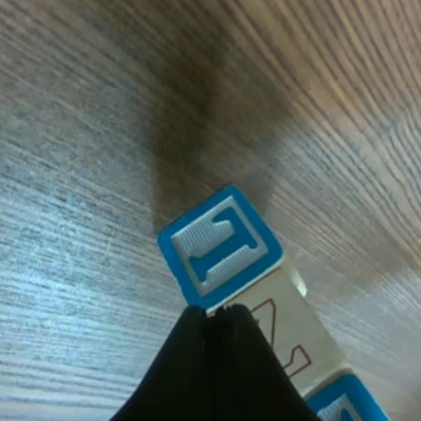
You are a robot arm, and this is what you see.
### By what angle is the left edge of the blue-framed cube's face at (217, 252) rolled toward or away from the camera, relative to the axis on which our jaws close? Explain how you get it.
Normal (right, down, forward): x=-0.38, y=-0.50, z=-0.78
Line between the fingertips: x=1.00, y=0.01, z=-0.02
Result: Away from the camera by 22 deg

